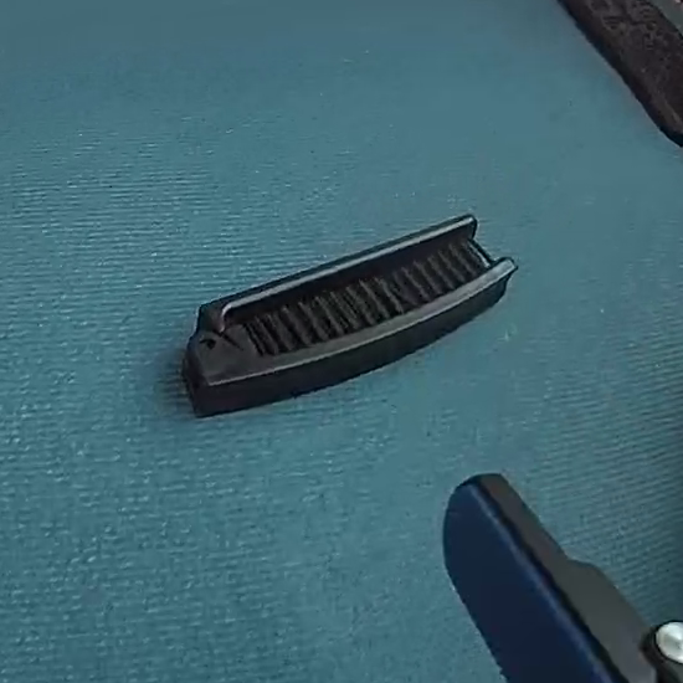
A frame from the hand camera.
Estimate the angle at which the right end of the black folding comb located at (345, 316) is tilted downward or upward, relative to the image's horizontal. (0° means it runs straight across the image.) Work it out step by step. Ends: right (507, 246); left (181, 382)
Result: up by 23°
